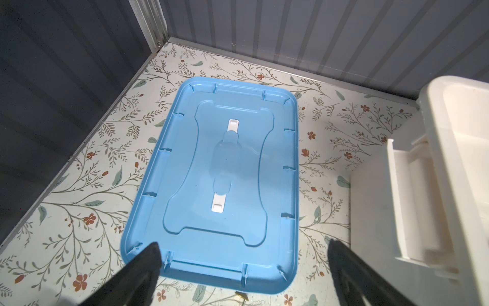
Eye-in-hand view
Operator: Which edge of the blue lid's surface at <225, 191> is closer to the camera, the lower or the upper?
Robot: Lower.
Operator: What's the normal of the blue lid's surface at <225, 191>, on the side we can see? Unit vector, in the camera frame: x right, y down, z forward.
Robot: (0.04, -0.44, -0.90)
